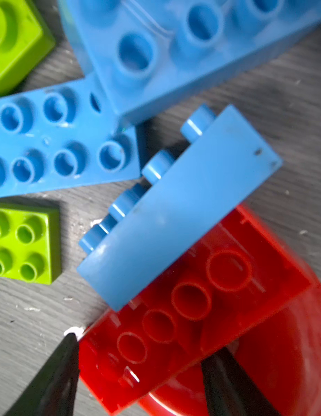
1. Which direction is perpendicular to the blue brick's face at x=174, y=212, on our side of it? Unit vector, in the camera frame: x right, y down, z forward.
(-0.12, 0.22, -0.97)
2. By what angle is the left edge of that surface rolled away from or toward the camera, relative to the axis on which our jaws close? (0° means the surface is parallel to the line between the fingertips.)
away by 12°
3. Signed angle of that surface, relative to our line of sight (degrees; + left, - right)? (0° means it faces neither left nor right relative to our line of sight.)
4
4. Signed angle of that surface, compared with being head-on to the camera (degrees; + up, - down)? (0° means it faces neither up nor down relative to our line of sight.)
-14
